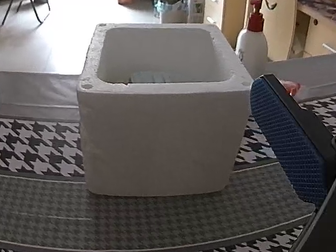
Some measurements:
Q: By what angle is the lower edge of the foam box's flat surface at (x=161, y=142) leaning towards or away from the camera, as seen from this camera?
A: 44° away
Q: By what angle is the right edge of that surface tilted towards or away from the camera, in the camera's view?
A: 7° away
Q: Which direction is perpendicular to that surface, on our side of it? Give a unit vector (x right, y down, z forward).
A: x=0.10, y=0.65, z=-0.75
